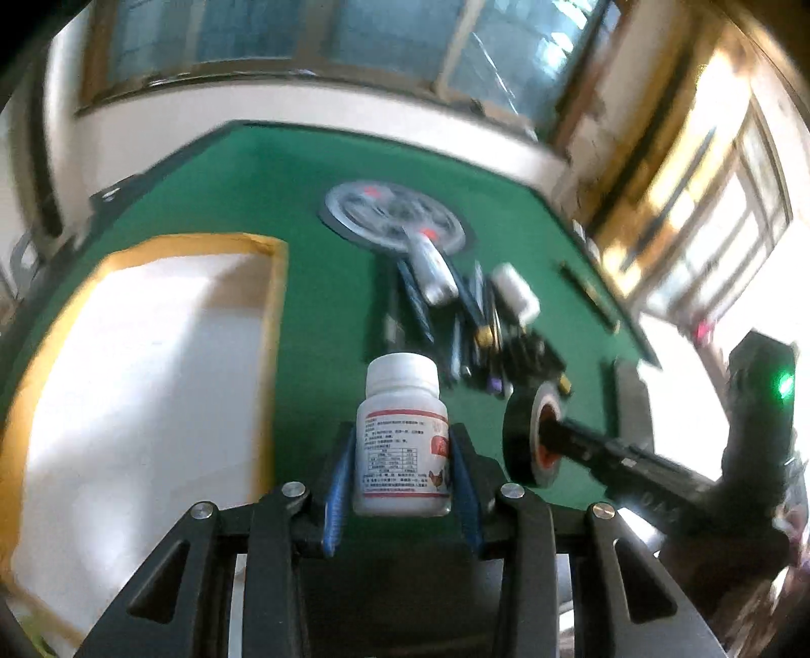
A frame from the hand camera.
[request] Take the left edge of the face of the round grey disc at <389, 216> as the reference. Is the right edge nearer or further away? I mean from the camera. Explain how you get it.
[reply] Normal (right, down, forward): x=0.28, y=-0.65, z=-0.71
Result: further away
